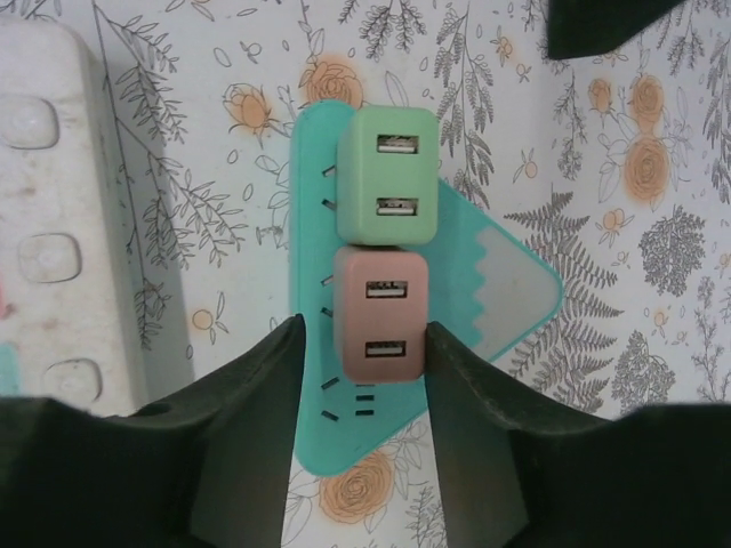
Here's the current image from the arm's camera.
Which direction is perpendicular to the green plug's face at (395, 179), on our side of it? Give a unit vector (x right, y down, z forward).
(0.21, 0.10, -0.97)

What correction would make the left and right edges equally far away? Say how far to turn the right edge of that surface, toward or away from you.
Turn it 16° toward me.

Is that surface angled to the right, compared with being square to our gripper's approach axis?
Yes.

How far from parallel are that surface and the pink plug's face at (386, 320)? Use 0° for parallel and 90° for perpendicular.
4°.

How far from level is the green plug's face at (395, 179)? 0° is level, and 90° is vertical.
9°.

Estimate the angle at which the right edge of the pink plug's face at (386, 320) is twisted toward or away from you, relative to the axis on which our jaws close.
8° away from me.

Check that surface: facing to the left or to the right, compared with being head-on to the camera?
To the right.

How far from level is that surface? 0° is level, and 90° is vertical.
14°.

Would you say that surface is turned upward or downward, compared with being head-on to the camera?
Downward.

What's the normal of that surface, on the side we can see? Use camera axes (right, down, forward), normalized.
(0.14, 0.10, -0.99)

